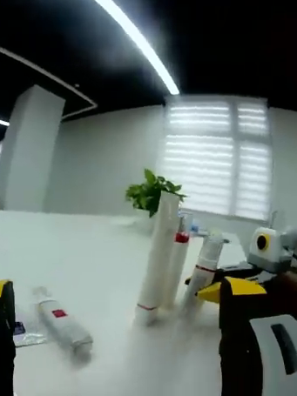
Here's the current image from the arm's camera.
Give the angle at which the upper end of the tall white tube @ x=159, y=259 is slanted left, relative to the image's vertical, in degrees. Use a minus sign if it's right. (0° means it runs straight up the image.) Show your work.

Ends: upper x=170, y=192; lower x=143, y=324
Result: -12

